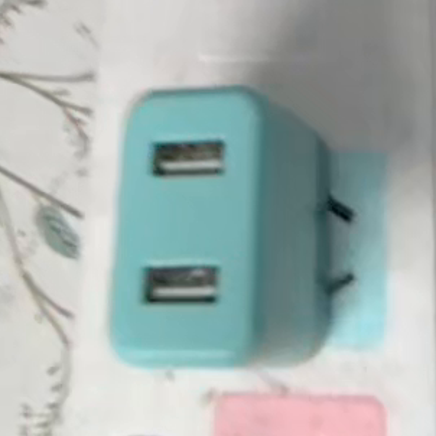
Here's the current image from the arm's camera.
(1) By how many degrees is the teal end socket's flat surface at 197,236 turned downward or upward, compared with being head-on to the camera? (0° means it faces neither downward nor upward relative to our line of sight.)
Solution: 4° upward
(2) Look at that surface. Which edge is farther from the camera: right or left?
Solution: The left edge
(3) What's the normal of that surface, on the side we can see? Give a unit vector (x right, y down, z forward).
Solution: (-0.33, -0.08, -0.94)
